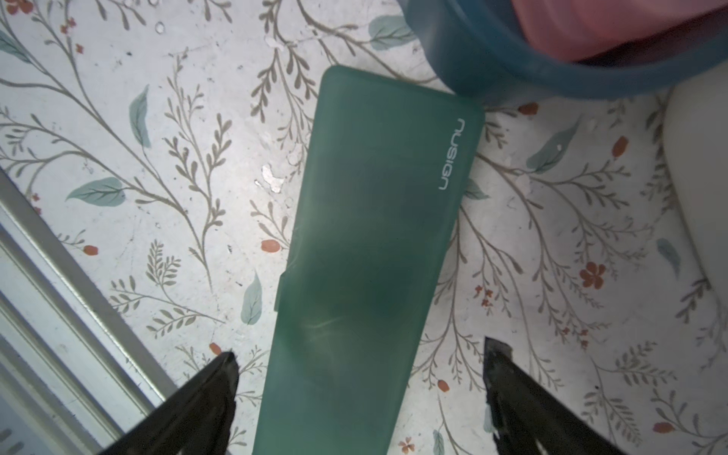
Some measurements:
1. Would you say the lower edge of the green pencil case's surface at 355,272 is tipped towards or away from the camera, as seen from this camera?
away from the camera
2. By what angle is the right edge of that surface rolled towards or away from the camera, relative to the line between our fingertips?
towards the camera by 1 degree
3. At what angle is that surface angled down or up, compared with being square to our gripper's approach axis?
up by 16 degrees
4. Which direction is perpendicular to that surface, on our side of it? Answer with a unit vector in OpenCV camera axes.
x=-0.02, y=0.20, z=-0.98
